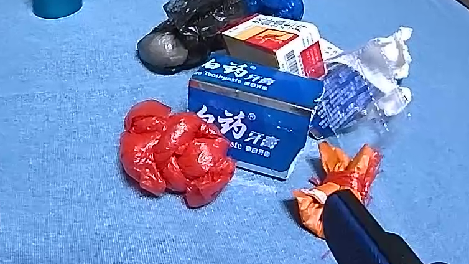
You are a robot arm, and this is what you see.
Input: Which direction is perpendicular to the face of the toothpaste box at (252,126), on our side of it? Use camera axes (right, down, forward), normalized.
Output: (-0.29, 0.35, -0.89)
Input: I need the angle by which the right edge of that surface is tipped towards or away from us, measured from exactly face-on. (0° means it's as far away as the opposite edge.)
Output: 15 deg towards
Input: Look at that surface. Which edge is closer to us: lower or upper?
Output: upper
